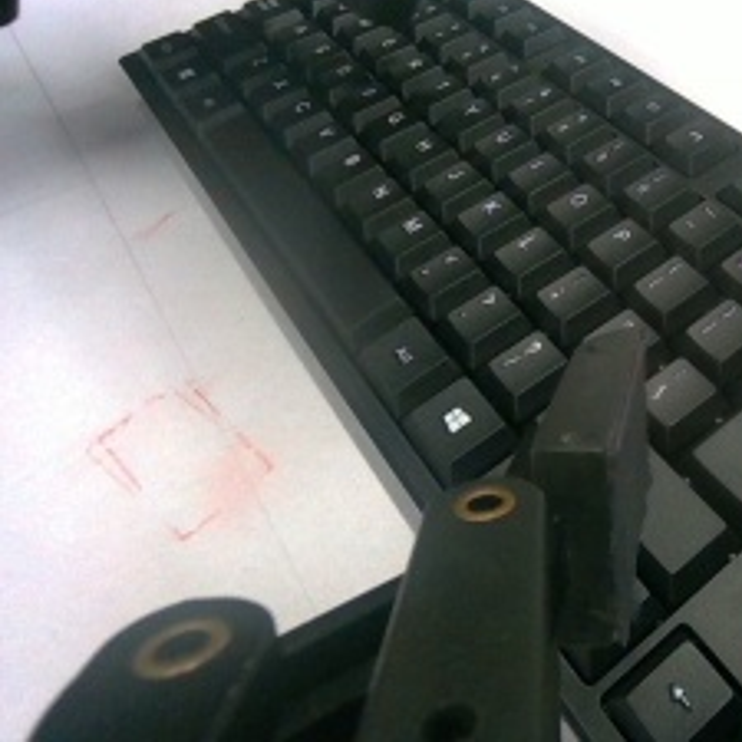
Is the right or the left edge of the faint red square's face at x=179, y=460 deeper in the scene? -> Left.
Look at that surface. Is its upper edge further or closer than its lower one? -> Further.
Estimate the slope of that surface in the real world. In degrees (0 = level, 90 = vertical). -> 0°.
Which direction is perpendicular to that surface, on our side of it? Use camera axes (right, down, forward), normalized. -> (-0.36, -0.59, -0.73)
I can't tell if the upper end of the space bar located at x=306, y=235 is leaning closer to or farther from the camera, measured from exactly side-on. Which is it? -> Farther.
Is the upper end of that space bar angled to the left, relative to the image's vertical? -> Yes.
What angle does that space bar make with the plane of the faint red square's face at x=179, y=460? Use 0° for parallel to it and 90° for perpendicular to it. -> 1°.
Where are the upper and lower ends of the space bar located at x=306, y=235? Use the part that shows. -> x=223, y=121 and x=380, y=336
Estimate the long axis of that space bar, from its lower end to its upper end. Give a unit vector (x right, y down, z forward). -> (-0.39, -0.60, 0.70)
